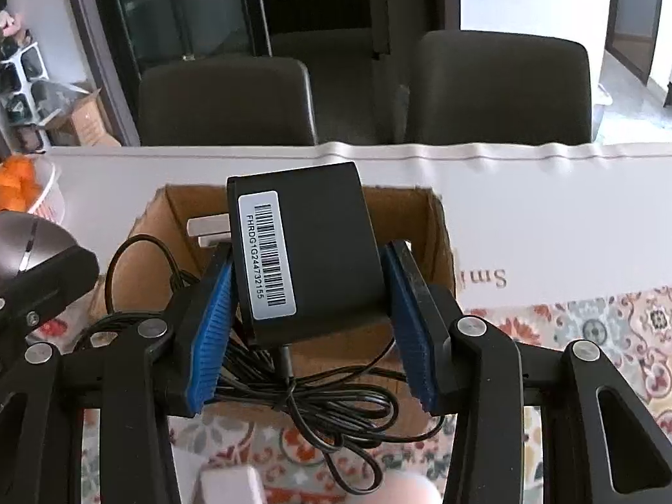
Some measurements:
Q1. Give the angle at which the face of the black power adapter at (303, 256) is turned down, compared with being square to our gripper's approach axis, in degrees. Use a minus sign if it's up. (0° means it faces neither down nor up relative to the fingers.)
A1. -45

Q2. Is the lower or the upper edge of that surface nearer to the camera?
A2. Lower

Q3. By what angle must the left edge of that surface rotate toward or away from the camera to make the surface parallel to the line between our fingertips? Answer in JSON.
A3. {"turn": "none", "degrees": 0}

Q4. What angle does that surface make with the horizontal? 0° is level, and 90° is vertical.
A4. 28°

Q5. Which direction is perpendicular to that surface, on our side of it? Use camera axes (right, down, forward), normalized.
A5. [0.06, -0.26, -0.96]

